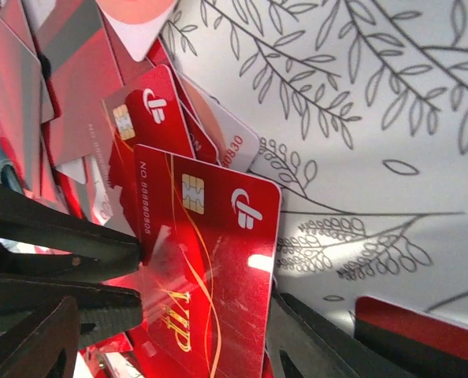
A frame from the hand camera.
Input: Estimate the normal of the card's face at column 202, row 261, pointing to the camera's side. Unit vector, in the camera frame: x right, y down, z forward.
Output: (-0.59, 0.28, -0.76)
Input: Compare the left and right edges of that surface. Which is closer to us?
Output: The right edge.
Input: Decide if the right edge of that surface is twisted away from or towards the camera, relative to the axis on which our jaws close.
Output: Towards the camera.
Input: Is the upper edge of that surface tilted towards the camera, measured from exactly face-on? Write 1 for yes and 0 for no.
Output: 1
